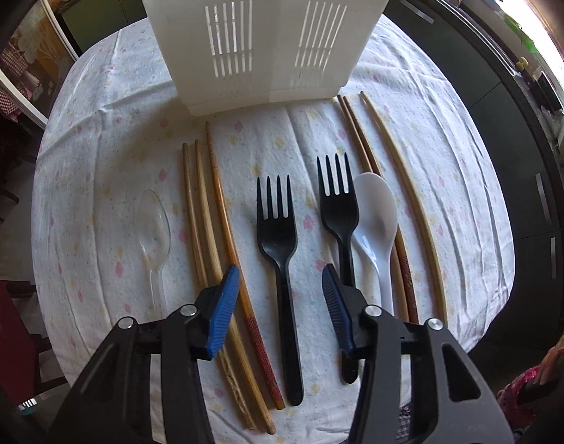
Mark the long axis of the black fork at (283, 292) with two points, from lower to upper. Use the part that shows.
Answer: (296, 406) and (271, 175)
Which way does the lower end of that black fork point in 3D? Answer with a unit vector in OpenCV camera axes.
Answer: x=0.11, y=0.98, z=-0.17
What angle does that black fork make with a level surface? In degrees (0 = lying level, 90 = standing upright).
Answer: 0 degrees
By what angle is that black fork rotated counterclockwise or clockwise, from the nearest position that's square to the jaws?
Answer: Counterclockwise by 7 degrees
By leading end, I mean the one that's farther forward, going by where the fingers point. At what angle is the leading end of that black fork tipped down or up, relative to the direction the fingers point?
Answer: Up by 63 degrees
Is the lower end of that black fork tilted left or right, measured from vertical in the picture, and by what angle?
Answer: Right by 6 degrees
